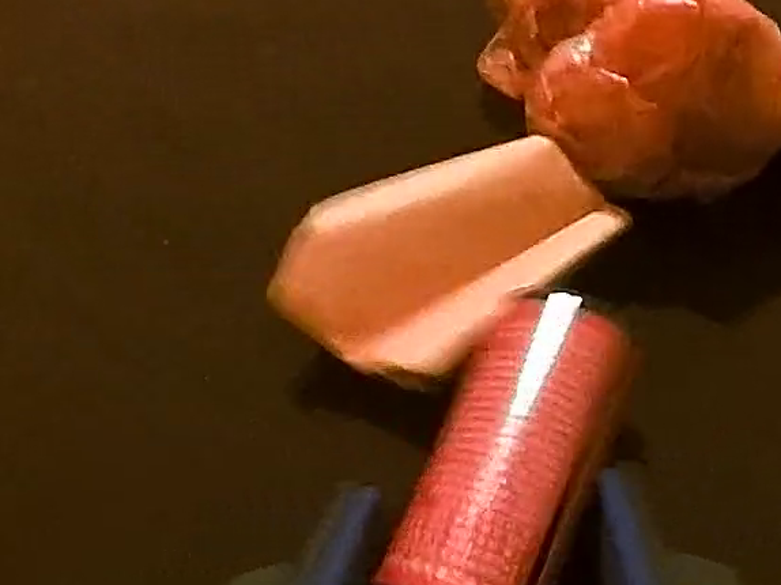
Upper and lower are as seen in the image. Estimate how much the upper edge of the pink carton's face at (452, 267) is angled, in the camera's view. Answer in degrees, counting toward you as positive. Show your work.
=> Normal (right, down, forward): (0.16, -0.17, -0.97)
Result: -12
